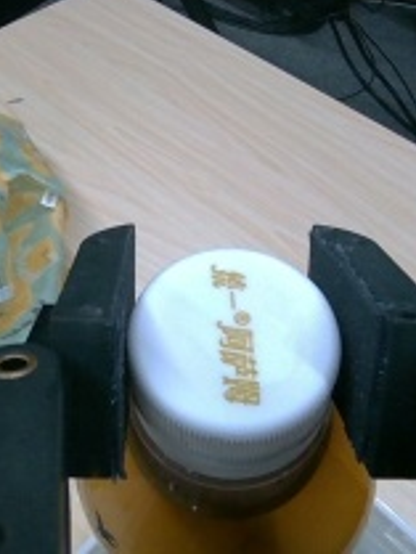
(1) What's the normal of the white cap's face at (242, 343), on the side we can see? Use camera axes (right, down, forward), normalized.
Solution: (0.04, -0.63, -0.78)
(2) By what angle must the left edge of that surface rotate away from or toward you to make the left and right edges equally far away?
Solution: turn it away from me by 6°
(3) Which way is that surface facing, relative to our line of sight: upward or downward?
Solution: upward
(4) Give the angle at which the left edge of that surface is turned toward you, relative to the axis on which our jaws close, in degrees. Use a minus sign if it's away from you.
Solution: 0
